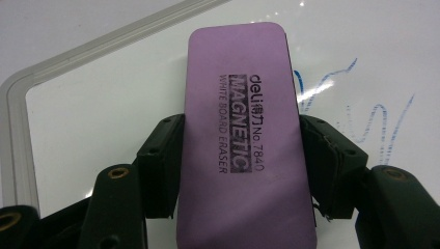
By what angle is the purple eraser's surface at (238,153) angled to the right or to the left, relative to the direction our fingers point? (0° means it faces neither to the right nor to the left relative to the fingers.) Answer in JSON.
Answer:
{"direction": "left", "degrees": 7}
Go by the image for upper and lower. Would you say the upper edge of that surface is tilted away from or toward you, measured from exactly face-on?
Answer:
Away.
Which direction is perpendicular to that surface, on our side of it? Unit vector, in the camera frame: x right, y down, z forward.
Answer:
(-0.10, -0.37, -0.92)
